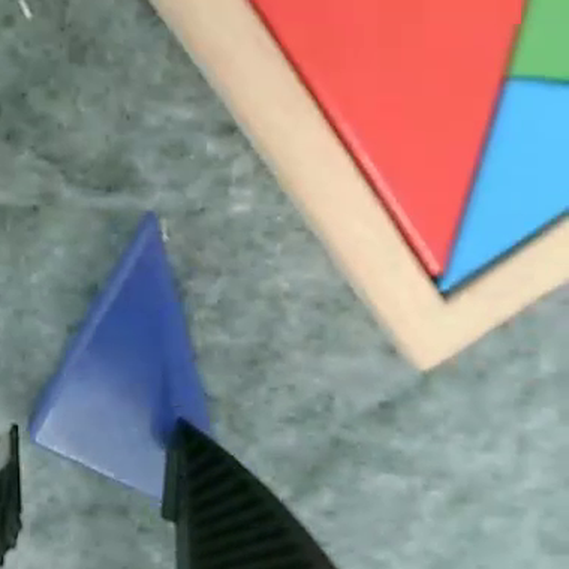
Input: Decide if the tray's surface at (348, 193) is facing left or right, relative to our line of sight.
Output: right
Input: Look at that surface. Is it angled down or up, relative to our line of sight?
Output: down
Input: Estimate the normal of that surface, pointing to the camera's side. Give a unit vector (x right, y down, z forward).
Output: [0.31, 0.32, -0.90]
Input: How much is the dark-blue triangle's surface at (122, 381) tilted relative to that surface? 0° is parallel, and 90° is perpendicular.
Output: 3°
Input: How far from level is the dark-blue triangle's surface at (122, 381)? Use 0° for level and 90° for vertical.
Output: 5°
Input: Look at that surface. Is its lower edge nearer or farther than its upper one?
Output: farther
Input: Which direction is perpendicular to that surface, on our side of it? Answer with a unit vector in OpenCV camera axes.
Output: [0.33, 0.26, -0.90]
